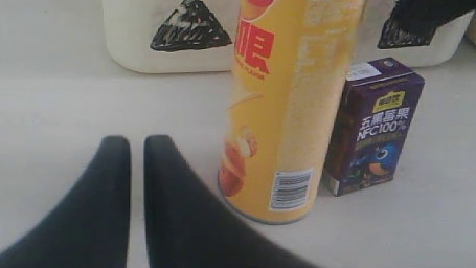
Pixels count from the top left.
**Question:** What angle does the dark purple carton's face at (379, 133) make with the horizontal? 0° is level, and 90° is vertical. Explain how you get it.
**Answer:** Normal (right, down, forward): (0.46, 0.63, -0.62)
Up: (0.11, -0.77, -0.63)
Result: 88 degrees

